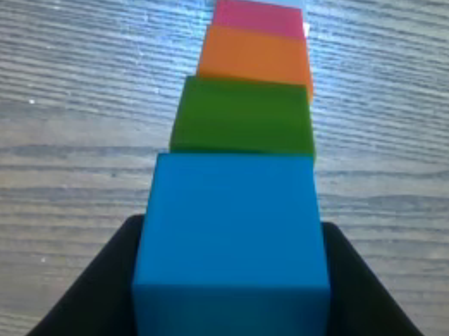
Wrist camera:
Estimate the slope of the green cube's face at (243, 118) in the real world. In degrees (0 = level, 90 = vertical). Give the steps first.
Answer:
Normal (right, down, forward): x=0.05, y=-0.79, z=-0.62
Up: x=-0.05, y=0.58, z=-0.81
Result: 88°
